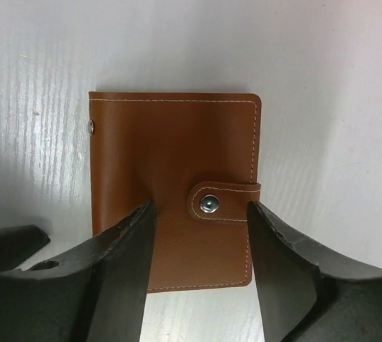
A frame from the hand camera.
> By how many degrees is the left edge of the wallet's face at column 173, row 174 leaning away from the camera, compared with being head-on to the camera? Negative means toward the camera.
-3
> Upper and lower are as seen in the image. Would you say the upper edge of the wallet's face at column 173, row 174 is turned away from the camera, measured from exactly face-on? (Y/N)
N
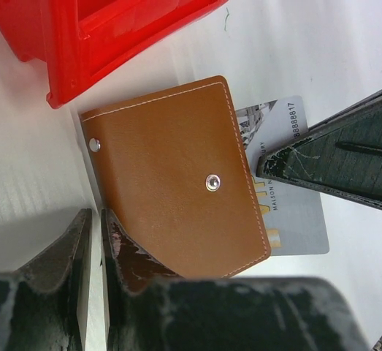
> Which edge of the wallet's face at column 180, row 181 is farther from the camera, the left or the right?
The right edge
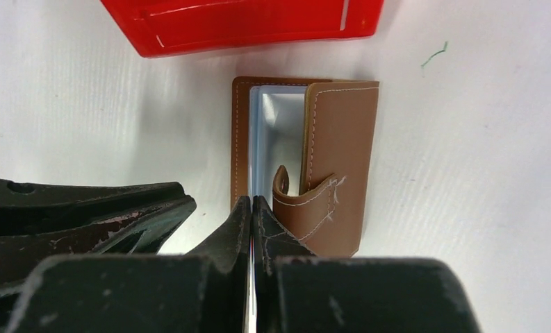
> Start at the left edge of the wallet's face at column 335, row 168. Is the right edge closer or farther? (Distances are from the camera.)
Farther
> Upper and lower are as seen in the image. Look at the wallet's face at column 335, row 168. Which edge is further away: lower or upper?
The lower edge
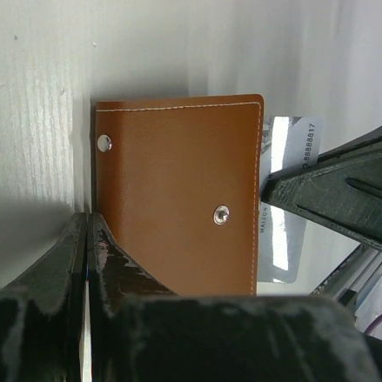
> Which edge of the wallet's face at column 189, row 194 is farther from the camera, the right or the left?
The right edge
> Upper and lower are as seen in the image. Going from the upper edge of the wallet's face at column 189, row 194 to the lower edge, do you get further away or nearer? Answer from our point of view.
Further away
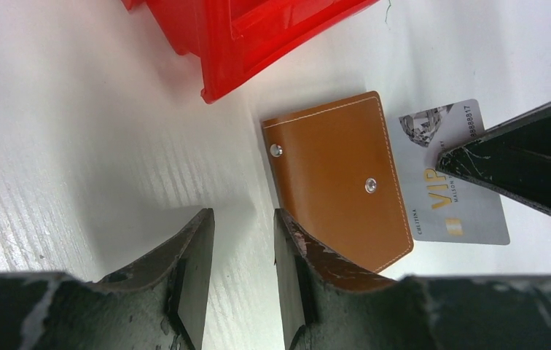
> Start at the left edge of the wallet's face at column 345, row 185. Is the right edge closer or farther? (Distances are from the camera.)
Farther
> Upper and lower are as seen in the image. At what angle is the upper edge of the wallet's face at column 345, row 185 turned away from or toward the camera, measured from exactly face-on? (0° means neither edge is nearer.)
Toward the camera by 2°
